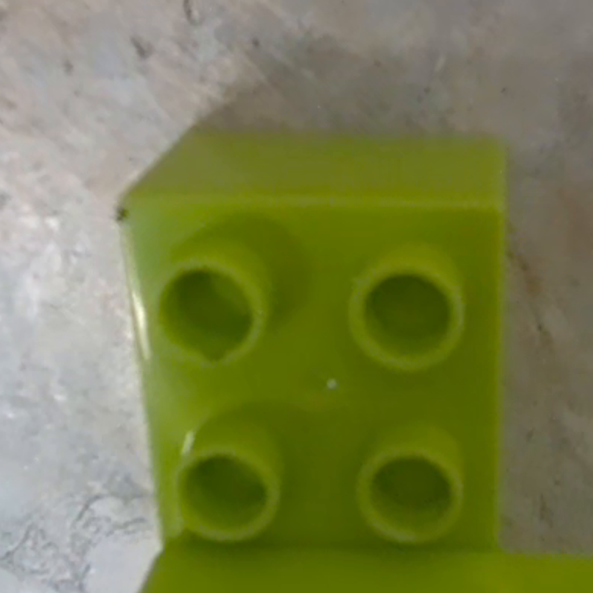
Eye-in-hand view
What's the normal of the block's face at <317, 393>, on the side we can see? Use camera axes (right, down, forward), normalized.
[-0.17, 0.36, -0.92]

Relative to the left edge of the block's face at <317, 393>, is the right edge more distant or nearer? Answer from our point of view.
Nearer

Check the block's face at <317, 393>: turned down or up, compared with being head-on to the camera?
Down

